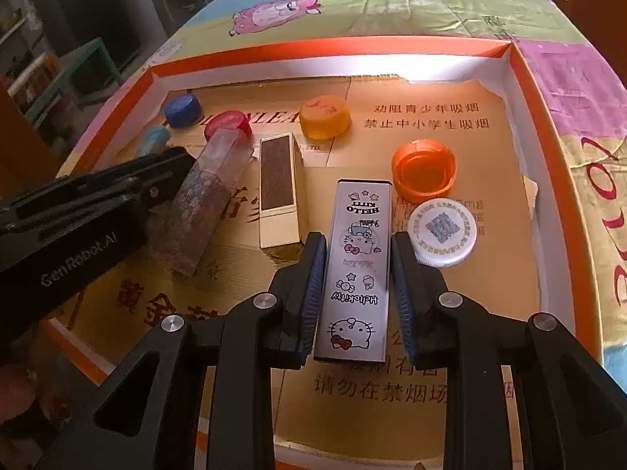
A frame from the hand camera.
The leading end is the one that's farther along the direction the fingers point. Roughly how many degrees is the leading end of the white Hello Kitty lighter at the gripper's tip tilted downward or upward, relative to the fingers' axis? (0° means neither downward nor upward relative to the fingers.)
upward by 37°
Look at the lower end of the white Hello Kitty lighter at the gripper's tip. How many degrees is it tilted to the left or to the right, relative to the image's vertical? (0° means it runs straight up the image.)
to the left by 5°
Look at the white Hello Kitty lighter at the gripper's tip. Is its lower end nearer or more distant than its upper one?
nearer
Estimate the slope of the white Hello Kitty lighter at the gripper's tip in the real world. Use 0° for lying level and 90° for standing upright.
2°
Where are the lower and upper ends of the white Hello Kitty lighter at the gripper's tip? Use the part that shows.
x=349, y=364 and x=366, y=178
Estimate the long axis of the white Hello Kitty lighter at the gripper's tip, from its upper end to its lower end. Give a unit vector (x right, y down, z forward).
[-0.16, 0.91, -0.39]
